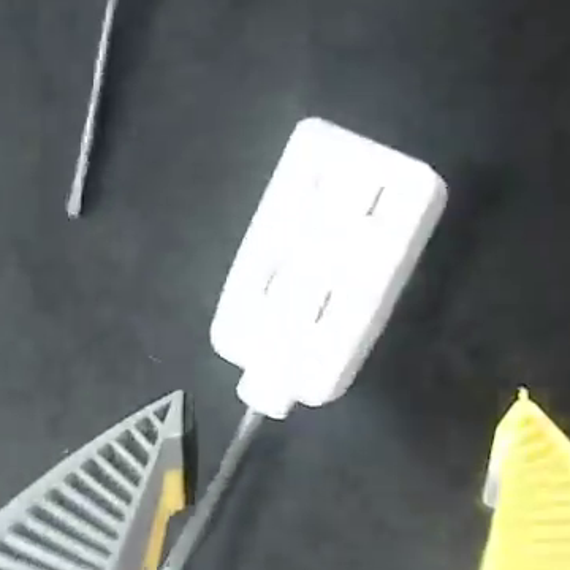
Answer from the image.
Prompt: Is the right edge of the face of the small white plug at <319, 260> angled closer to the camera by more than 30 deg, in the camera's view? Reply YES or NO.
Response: NO

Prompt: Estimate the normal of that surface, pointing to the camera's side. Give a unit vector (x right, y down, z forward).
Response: x=-0.32, y=-0.05, z=-0.94

